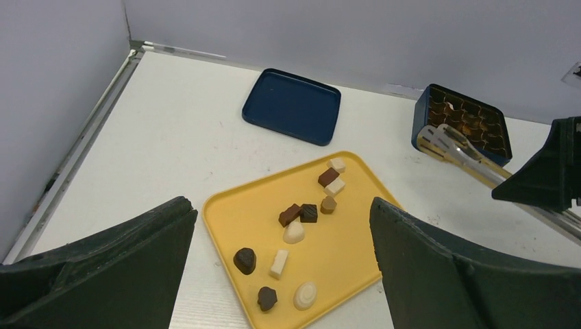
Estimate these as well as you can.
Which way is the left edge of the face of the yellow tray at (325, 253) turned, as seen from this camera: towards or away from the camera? Towards.
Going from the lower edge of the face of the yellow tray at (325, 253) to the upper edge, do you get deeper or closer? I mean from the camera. Deeper.
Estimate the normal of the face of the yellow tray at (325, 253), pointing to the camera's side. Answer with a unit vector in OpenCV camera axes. (0.21, -0.62, -0.76)
